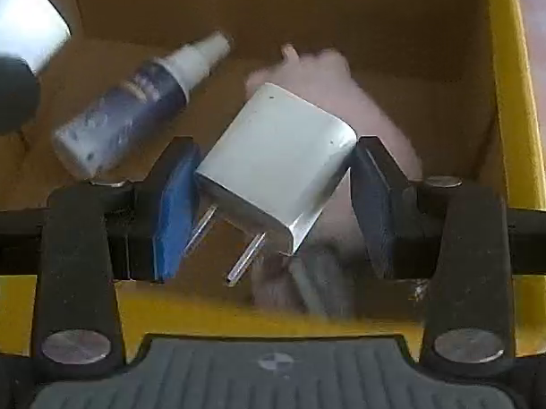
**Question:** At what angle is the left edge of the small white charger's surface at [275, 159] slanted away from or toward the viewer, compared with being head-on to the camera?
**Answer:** Away from the viewer by 1°.

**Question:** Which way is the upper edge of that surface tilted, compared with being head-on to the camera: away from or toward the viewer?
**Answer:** Away from the viewer.

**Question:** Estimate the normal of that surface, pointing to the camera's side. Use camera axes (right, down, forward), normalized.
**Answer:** [-0.02, -0.30, -0.95]

